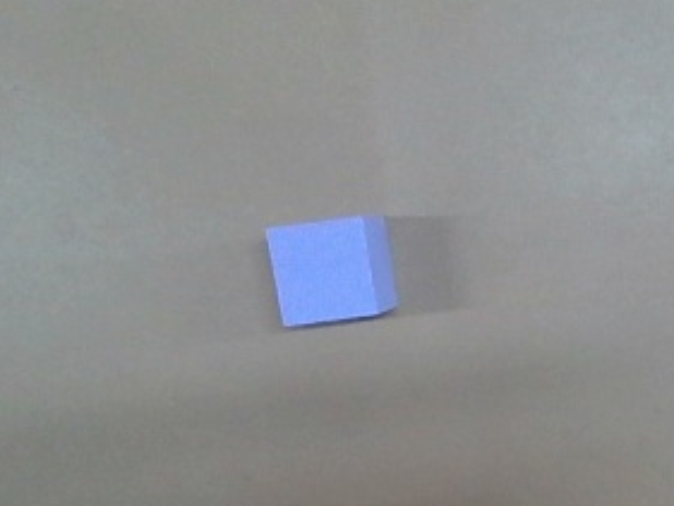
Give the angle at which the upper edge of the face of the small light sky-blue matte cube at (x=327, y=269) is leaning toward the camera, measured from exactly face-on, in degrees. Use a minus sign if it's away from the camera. 4
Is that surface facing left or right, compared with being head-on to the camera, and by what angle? 16° left
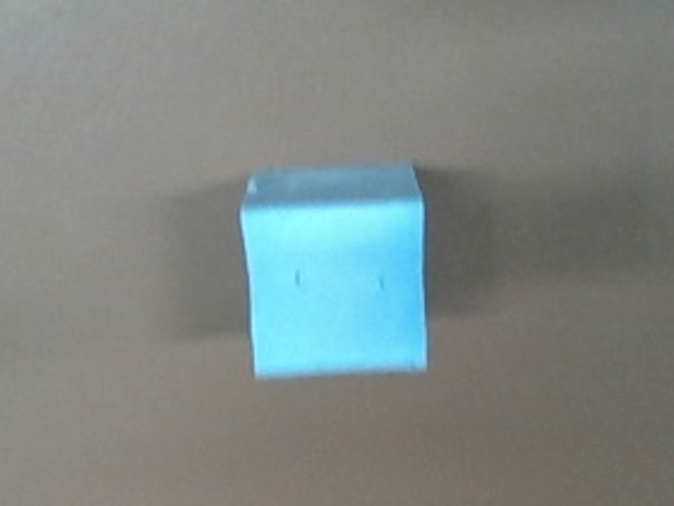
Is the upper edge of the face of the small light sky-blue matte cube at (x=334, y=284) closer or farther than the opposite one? closer
